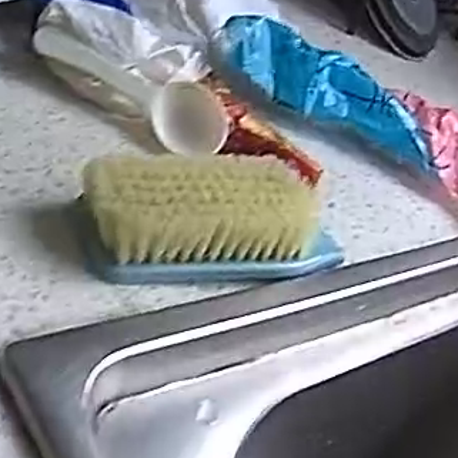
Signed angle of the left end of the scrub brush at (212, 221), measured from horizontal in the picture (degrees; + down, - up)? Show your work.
Ends: left (83, 226); right (340, 219)
Result: 1

